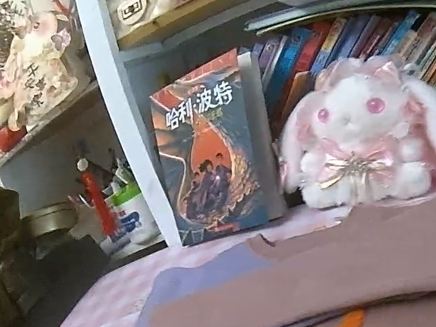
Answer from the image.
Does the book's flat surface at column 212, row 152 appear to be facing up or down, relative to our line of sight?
Down.
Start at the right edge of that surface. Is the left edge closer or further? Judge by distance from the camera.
Further.
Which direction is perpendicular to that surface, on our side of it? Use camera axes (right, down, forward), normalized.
[-0.64, 0.13, -0.76]
